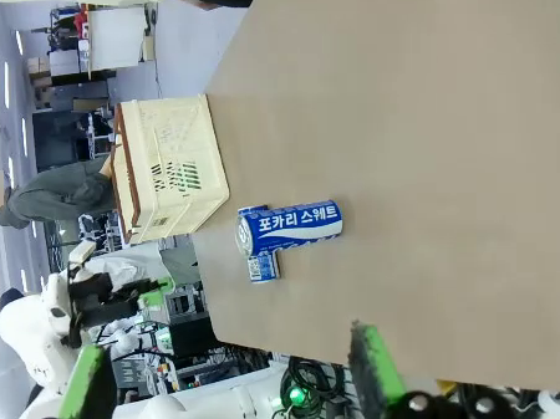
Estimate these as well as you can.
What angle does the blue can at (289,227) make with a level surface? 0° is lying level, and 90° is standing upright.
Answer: 81°
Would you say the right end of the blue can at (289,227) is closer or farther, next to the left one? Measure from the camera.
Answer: farther
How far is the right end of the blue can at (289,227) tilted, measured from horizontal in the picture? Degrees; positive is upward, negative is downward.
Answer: 11
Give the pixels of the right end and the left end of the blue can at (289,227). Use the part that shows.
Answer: (342,217) and (236,237)
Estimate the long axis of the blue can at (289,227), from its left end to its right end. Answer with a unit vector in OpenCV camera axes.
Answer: x=0.94, y=-0.17, z=0.29
